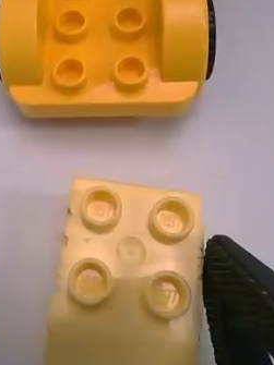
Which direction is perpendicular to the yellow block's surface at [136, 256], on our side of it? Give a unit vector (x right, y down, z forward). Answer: [0.10, -0.31, -0.94]
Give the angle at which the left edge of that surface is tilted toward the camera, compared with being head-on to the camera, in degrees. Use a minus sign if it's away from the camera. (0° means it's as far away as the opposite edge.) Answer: 6
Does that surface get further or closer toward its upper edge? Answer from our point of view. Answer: Further.
